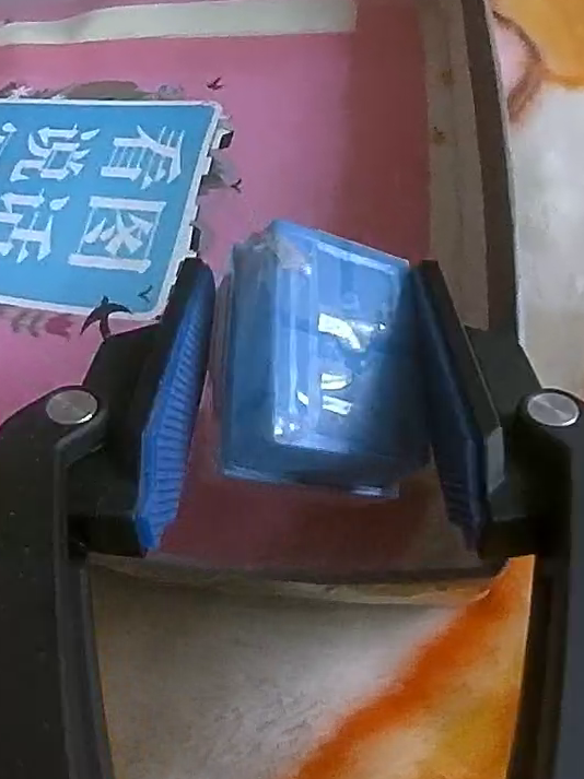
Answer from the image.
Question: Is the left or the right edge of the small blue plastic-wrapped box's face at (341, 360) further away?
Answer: right

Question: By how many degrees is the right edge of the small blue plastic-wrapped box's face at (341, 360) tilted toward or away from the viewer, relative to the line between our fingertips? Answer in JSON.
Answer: {"direction": "away", "degrees": 23}

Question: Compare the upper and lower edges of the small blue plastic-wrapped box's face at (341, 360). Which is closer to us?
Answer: lower

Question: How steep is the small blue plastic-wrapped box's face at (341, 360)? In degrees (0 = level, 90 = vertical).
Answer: 31°

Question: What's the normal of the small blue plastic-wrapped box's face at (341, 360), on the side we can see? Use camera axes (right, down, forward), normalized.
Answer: x=0.38, y=-0.29, z=-0.88

